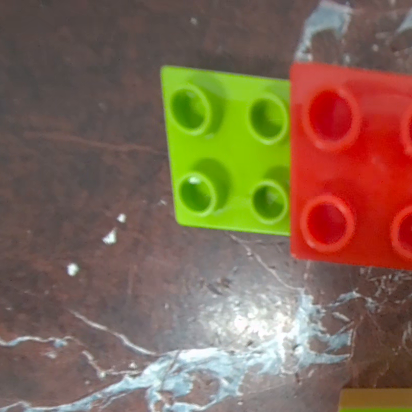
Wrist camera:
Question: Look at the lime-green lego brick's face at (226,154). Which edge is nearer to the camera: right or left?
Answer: right

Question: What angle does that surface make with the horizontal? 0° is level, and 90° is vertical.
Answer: 2 degrees

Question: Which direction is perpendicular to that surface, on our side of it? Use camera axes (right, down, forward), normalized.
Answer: x=-0.45, y=0.14, z=-0.88

